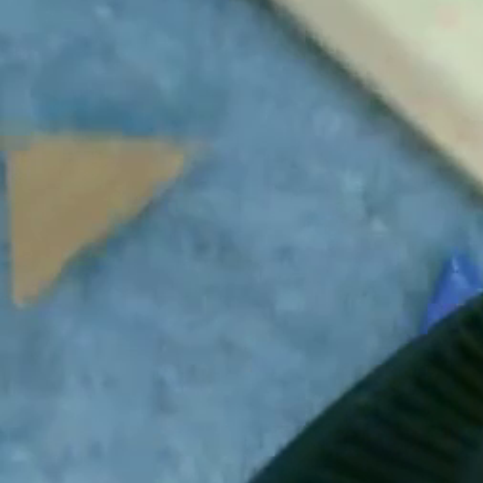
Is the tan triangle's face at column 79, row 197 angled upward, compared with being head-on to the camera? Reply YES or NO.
NO

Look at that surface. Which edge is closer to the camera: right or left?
Right

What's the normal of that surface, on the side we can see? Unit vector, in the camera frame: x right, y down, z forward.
(-0.38, 0.33, -0.87)

